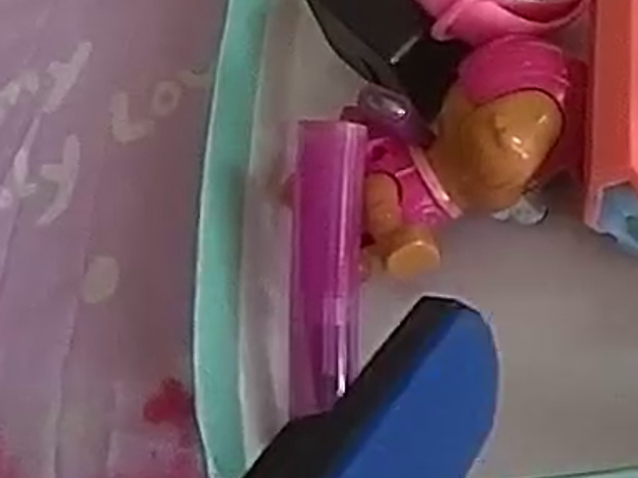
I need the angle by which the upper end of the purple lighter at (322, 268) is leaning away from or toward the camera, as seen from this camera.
Toward the camera by 4 degrees.
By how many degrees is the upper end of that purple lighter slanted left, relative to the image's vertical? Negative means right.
-2
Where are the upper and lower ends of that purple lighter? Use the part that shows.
(330, 116) and (321, 419)
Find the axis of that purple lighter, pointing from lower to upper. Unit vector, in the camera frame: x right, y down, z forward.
x=0.07, y=-1.00, z=-0.04
